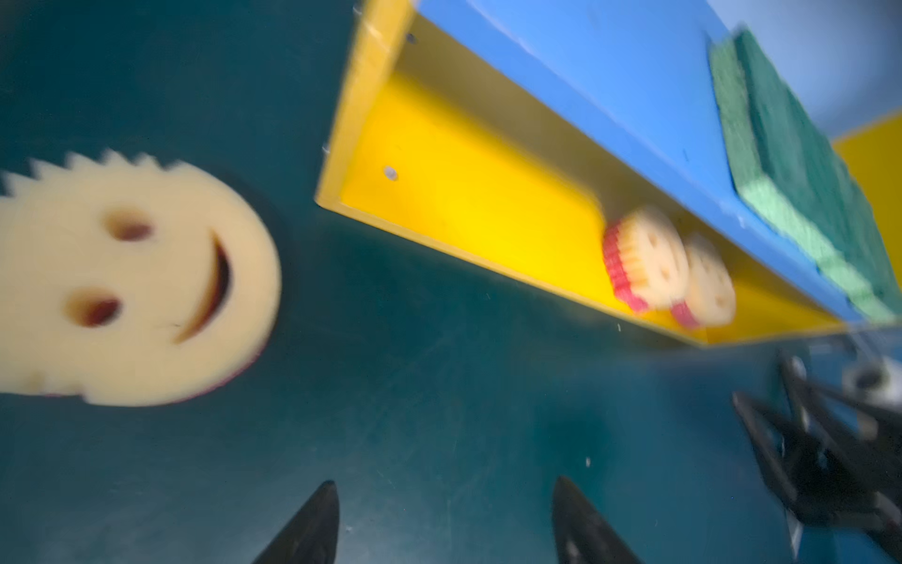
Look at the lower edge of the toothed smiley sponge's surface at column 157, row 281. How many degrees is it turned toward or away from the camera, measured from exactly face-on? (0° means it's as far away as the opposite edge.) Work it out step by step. Normal (right, down, forward): [0.57, -0.27, -0.78]
Result: 16 deg toward
